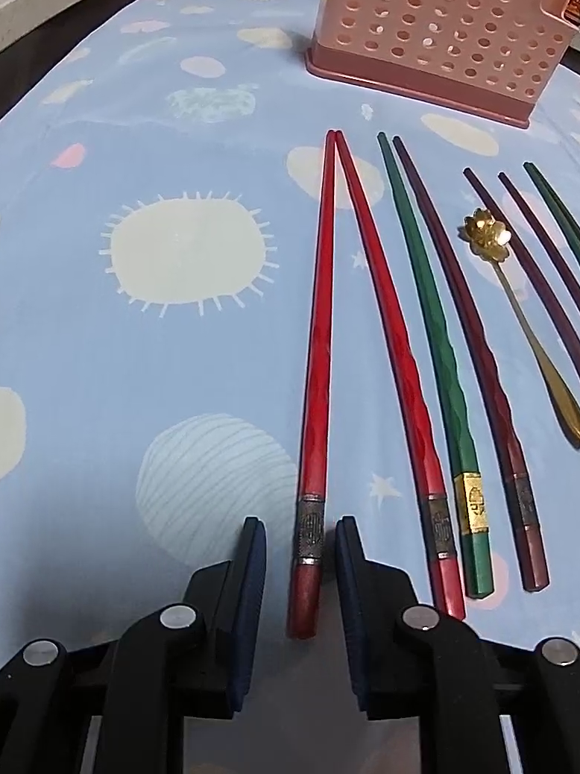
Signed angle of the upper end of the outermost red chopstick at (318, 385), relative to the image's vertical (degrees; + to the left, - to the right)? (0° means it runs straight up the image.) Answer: -3
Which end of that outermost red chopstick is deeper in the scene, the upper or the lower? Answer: The upper end
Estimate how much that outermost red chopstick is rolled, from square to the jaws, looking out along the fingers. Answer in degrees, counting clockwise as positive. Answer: 5
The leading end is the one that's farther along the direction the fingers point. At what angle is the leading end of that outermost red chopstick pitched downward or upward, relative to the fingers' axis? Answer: 48° upward
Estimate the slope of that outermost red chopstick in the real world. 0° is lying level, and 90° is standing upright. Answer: 0°
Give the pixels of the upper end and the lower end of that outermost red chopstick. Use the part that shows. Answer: (330, 131) and (301, 639)
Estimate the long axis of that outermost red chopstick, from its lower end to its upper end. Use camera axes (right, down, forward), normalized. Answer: x=0.08, y=-0.87, z=0.49
